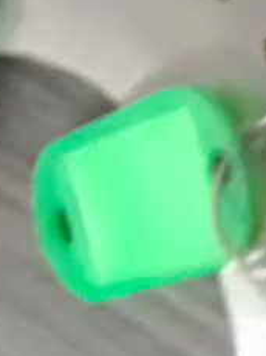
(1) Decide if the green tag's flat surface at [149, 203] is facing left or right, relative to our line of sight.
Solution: left
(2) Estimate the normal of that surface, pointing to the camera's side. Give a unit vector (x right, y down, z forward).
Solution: [-0.76, 0.20, -0.62]
